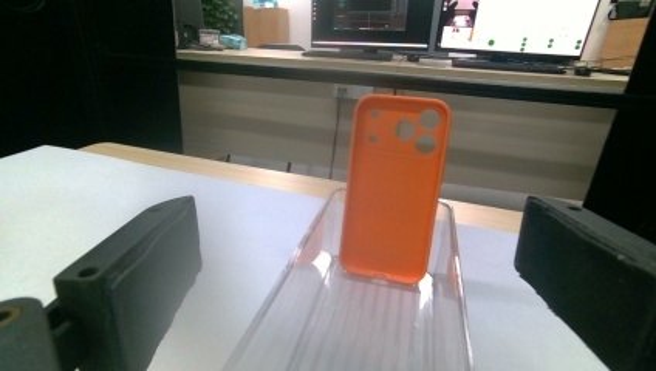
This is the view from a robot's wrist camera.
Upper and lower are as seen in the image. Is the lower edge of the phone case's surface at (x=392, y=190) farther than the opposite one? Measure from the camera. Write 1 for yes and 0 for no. 1
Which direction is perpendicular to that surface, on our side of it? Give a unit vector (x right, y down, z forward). [-0.26, 0.14, -0.96]
